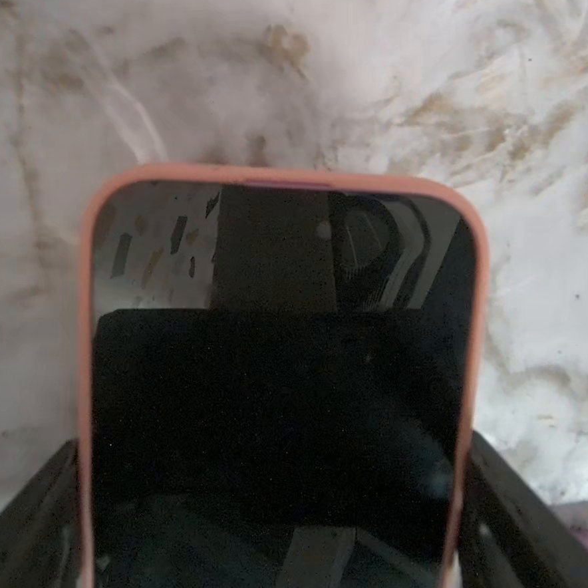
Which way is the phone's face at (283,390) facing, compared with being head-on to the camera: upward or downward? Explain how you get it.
Normal (right, down, forward): x=0.09, y=0.23, z=-0.97
Result: Downward.
